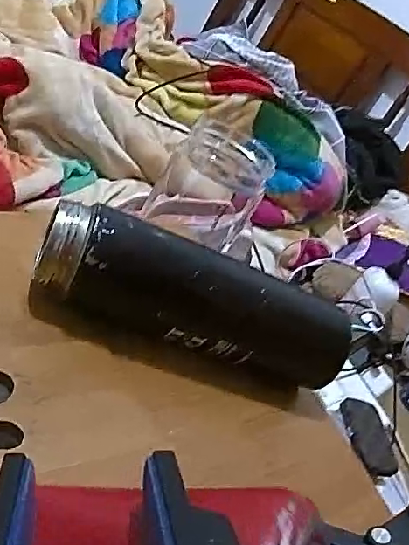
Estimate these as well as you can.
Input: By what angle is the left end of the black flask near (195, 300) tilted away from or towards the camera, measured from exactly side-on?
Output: Towards by 23 degrees.
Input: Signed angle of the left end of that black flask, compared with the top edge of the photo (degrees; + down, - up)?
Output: -21
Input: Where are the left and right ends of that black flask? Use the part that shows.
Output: (40, 244) and (349, 360)
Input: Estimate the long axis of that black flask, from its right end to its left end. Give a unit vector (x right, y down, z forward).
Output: [-0.87, -0.34, -0.36]
